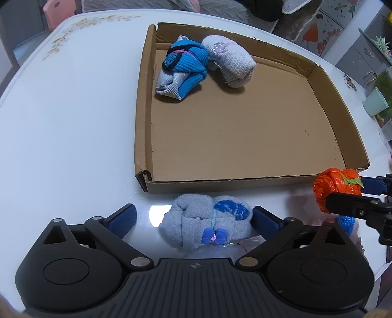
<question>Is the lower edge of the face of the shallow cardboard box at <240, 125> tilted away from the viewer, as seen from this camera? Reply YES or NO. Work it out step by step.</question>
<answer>Normal (right, down, forward): (0.20, -0.38, -0.90)
Result: NO</answer>
